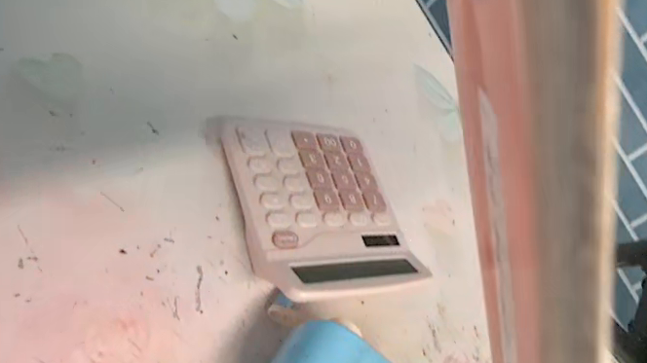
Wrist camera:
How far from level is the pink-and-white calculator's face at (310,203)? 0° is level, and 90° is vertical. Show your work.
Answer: Normal (right, down, forward): [0.48, -0.59, -0.66]
Up: [0.52, -0.47, -0.71]
Result: 8 degrees
